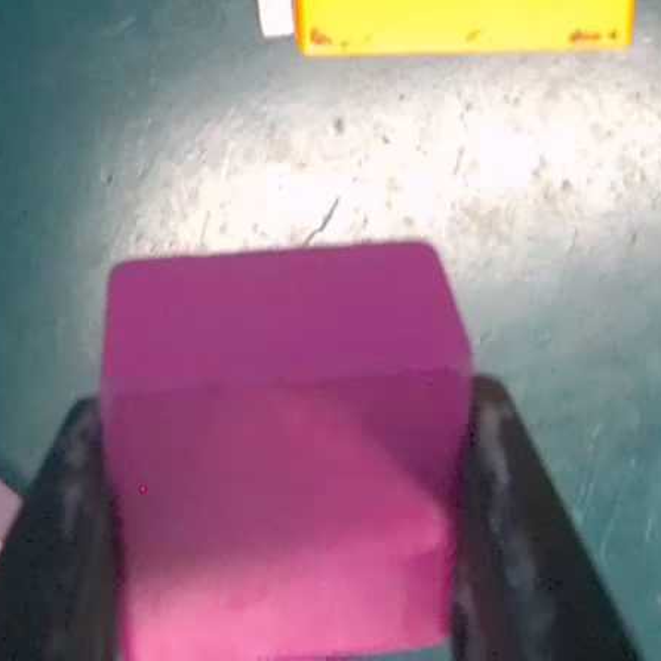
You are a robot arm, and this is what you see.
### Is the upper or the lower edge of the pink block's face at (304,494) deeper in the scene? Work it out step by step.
Normal (right, down, forward): [0.12, 0.60, -0.79]
Result: The lower edge

